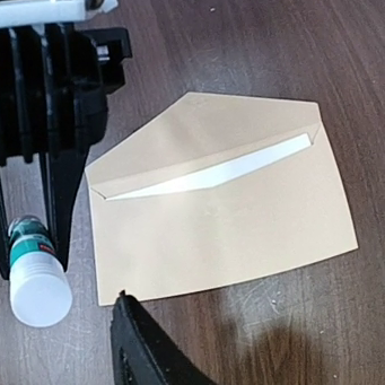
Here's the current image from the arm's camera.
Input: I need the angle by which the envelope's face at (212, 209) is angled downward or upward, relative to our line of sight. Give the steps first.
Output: Normal (right, down, forward): (-0.09, -0.21, -0.97)
Result: up by 10 degrees
